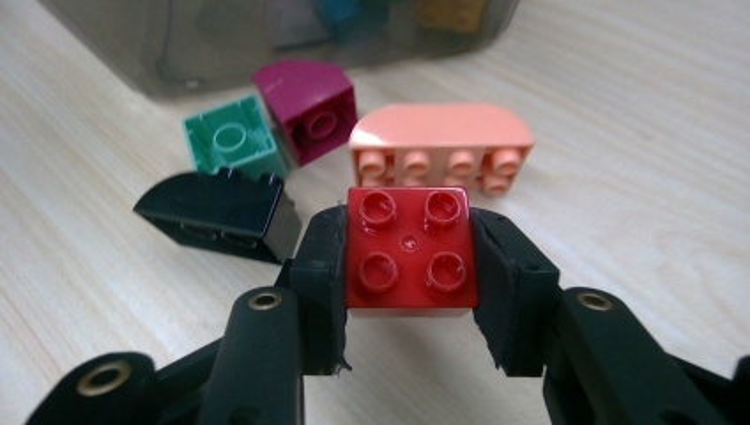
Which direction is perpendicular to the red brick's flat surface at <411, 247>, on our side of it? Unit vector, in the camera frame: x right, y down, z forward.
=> x=-0.03, y=-0.41, z=-0.91
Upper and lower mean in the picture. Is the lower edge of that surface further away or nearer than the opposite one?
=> Nearer.
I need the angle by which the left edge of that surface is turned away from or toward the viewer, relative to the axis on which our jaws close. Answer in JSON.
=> {"direction": "away", "degrees": 2}
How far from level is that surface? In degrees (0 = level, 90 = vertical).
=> 3 degrees.
